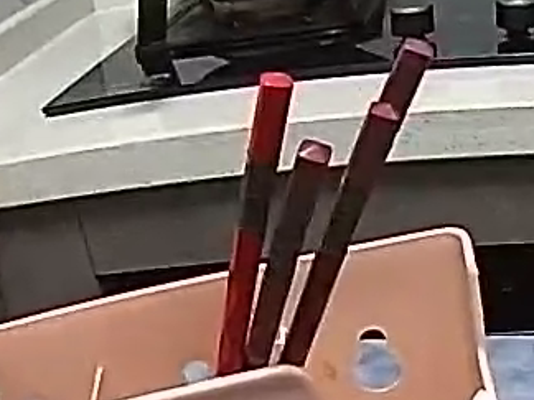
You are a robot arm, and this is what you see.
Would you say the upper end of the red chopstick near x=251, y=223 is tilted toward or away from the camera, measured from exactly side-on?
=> Toward the camera
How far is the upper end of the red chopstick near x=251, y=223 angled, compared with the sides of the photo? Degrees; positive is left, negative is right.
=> -10
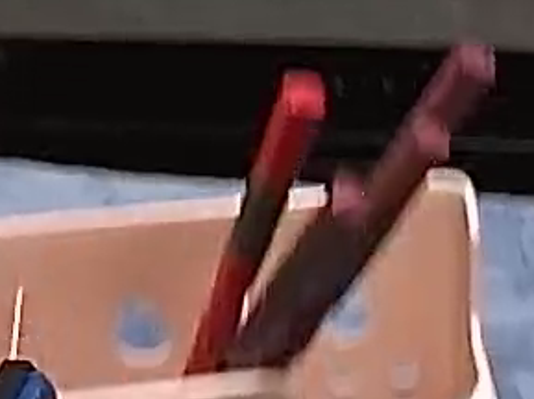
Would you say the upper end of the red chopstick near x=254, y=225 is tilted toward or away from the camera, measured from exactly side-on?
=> Toward the camera
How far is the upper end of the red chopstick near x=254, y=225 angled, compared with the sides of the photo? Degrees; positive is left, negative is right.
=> -21
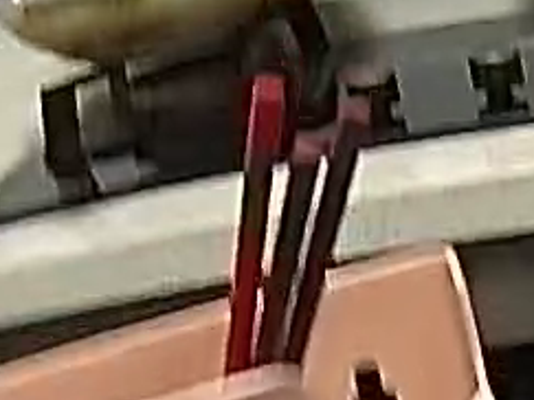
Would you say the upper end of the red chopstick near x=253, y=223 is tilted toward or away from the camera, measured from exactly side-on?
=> Toward the camera
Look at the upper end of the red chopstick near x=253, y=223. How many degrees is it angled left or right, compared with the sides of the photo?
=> Right by 6 deg
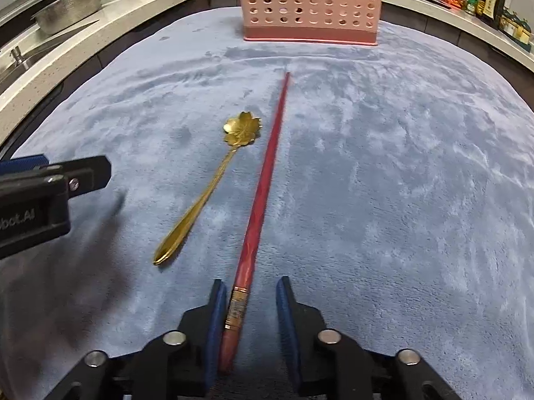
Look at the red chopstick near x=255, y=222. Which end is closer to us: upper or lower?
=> The lower end
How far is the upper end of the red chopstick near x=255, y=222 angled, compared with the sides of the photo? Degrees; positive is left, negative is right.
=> -12
